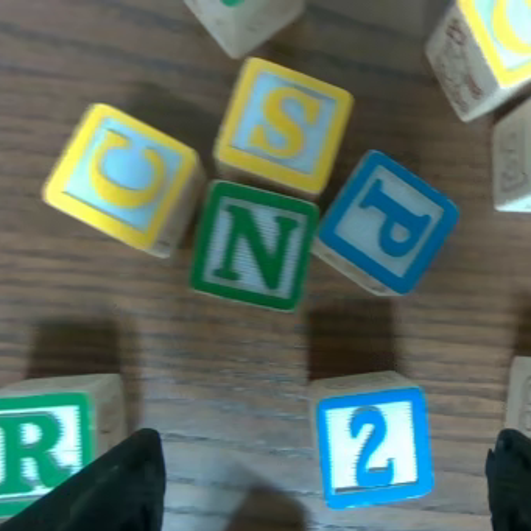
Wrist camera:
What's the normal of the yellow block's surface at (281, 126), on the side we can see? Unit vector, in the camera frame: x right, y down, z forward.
[0.01, -0.06, -1.00]

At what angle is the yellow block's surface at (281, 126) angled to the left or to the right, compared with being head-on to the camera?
right by 3°

